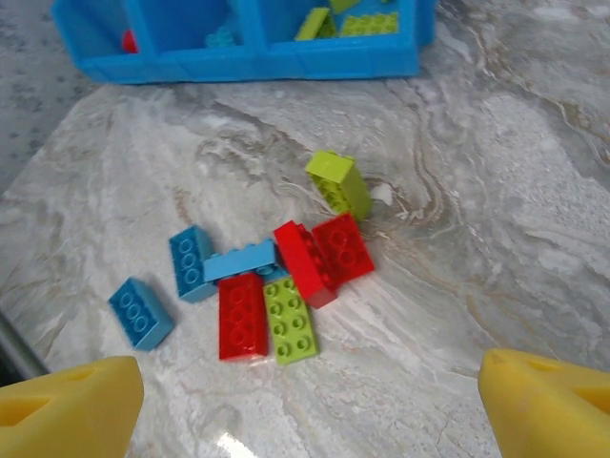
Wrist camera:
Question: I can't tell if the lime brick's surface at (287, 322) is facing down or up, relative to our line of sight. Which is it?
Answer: Up.

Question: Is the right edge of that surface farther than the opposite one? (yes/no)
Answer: No.

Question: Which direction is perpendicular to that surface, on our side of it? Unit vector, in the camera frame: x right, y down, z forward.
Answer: x=-0.35, y=-0.42, z=-0.84

